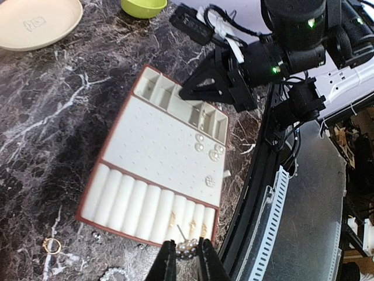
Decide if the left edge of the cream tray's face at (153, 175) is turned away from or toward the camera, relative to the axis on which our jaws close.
Toward
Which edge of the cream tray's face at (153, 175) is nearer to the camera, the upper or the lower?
Lower
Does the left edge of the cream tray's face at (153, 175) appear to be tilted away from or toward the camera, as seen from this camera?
Toward
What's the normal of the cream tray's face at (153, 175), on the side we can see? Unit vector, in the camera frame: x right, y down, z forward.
[0.55, -0.37, -0.75]
